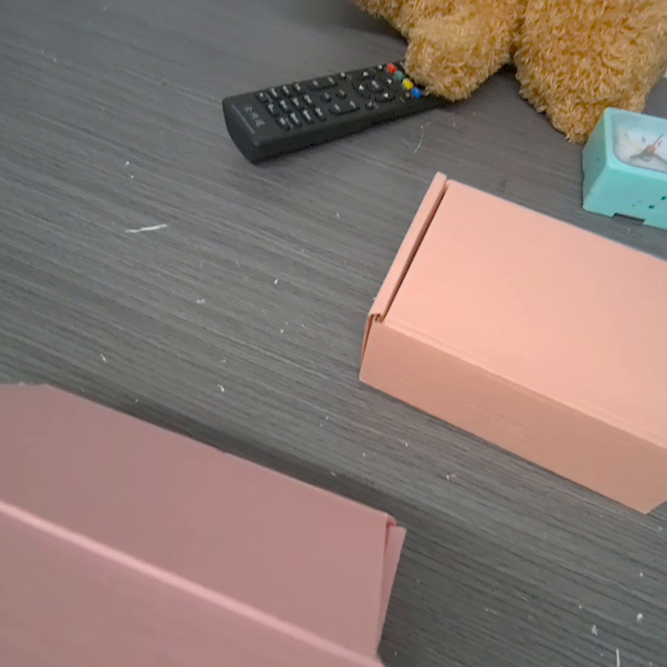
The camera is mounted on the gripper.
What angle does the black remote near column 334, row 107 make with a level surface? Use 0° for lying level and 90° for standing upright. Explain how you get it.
Ends: left column 228, row 134; right column 445, row 79
Axis, right to left (right, down, forward): x=-0.82, y=0.35, z=-0.45
Up: x=0.06, y=-0.62, z=-0.78
Result: 5°

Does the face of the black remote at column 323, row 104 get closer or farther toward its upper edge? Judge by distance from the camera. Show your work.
Normal (right, down, forward): x=0.17, y=-0.61, z=-0.78
Result: farther

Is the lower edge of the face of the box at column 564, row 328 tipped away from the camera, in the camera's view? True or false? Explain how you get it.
Normal (right, down, forward): x=0.07, y=-0.61, z=-0.79
Result: false

